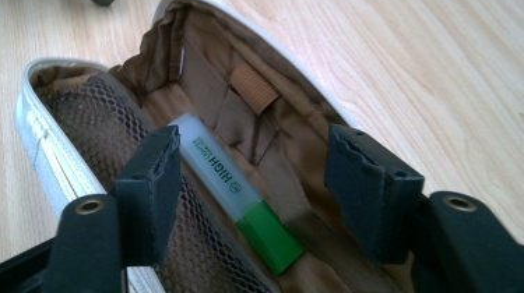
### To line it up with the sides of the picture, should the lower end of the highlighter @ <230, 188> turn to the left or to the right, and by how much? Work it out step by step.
Ends: lower <289, 266>; upper <177, 118>
Result: Turn it left by 37 degrees.

